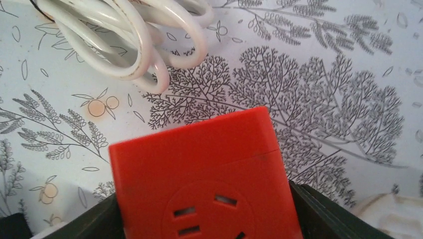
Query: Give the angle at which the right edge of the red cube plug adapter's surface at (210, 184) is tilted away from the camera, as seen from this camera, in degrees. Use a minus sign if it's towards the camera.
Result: 0
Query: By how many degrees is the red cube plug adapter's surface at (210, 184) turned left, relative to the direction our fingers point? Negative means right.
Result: -3
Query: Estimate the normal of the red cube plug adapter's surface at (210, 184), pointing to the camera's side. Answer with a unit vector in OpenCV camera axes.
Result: (0.01, -0.07, -1.00)
